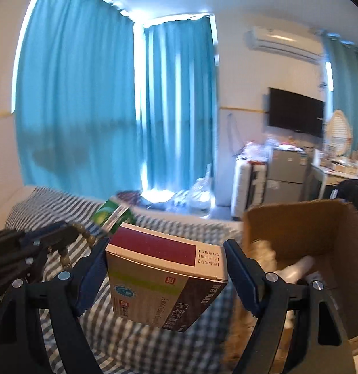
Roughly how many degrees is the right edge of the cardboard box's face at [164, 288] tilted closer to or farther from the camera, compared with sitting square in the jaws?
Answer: 8° closer to the camera.
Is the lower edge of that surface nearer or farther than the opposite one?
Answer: Farther.
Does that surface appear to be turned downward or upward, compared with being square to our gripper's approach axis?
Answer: Downward.
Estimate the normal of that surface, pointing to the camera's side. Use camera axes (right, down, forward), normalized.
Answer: (-0.08, 0.40, -0.91)
